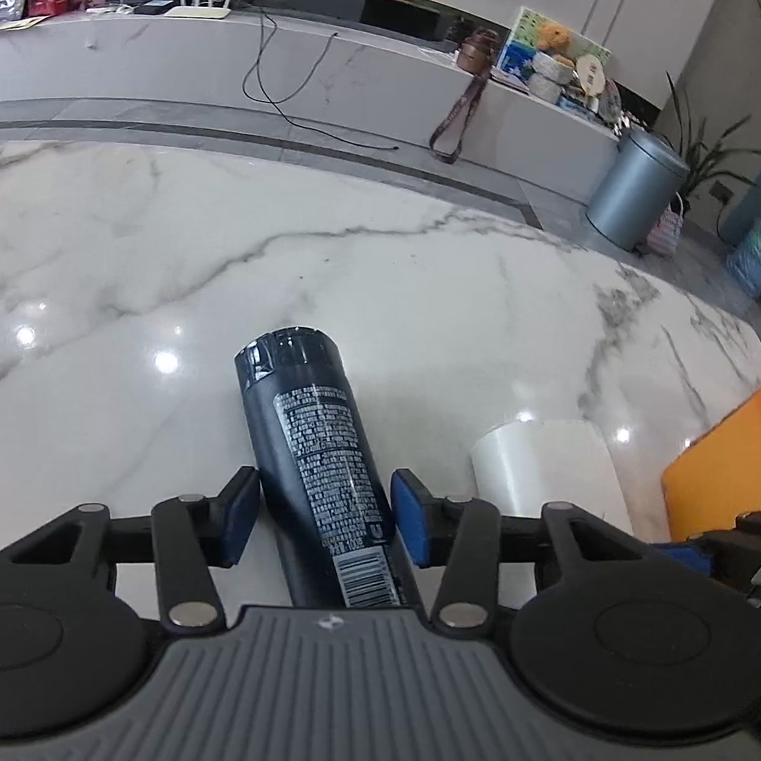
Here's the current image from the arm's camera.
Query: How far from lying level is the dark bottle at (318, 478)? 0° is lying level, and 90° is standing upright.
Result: 6 deg
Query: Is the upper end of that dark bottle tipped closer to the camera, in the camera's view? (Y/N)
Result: N
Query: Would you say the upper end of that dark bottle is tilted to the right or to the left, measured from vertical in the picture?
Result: left
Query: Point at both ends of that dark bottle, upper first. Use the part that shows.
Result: (279, 329) and (361, 624)
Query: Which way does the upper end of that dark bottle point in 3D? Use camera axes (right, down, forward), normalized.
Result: (-0.31, -0.86, 0.40)
